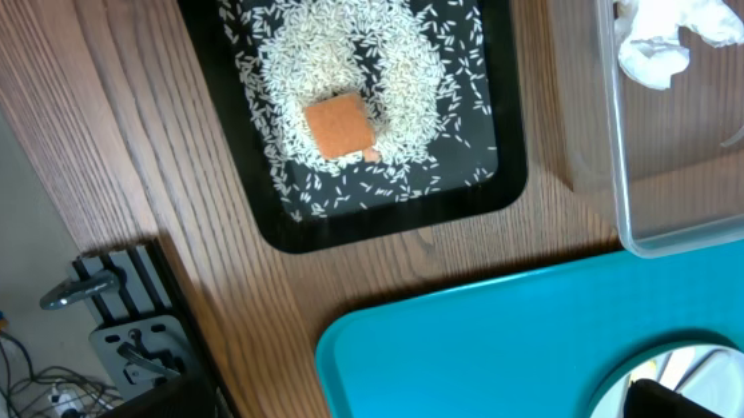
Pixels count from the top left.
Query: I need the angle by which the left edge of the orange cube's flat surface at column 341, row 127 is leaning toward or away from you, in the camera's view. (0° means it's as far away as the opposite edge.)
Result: Away by 5°.
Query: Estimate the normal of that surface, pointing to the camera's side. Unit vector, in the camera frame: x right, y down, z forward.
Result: x=-0.02, y=0.19, z=-0.98
